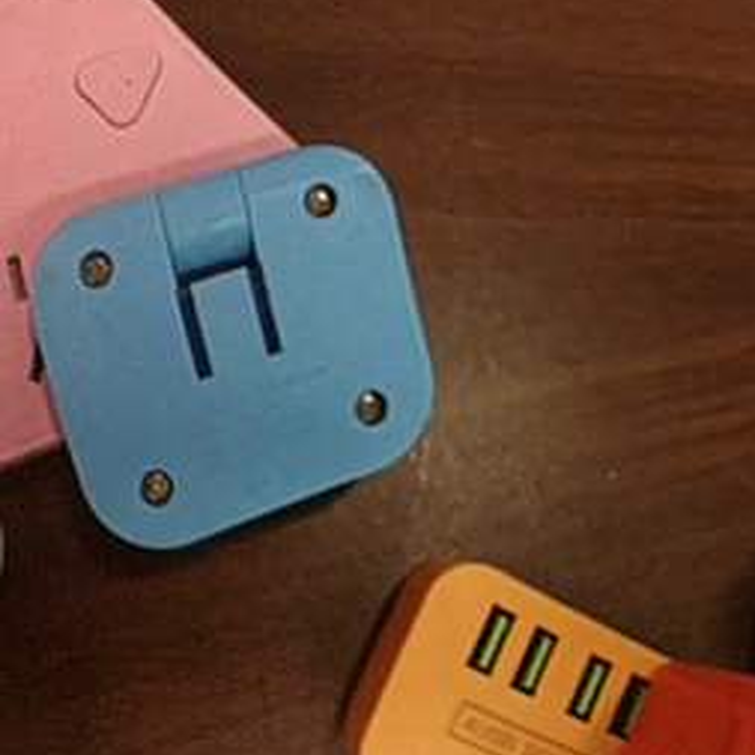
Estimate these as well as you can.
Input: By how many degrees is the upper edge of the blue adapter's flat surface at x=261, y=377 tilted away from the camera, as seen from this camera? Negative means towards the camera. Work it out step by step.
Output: Normal (right, down, forward): [0.17, 0.02, -0.98]
Result: -1
